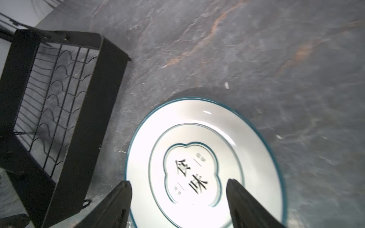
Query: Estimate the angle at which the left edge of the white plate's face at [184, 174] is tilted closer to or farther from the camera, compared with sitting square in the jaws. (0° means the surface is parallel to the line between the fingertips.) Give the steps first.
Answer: Normal (right, down, forward): [-0.37, -0.13, -0.92]
Line between the fingertips: [1.00, 0.00, 0.04]
Result: farther by 24°
